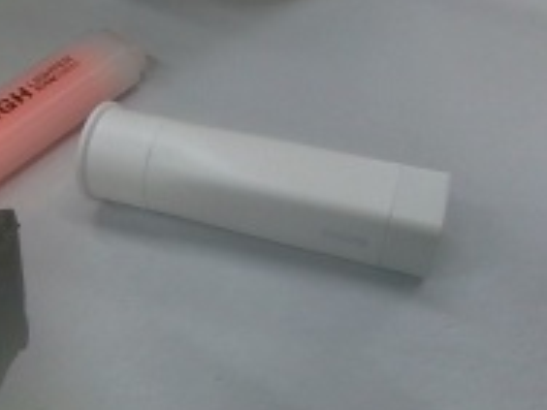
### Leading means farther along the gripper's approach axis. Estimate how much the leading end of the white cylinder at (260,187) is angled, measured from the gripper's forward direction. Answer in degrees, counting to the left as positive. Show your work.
Ends: left (79,144); right (443,230)
Axis, right to left (right, down, forward): [-0.96, -0.23, 0.15]
Fingers: [-0.05, -0.32, 0.94]
Result: 75

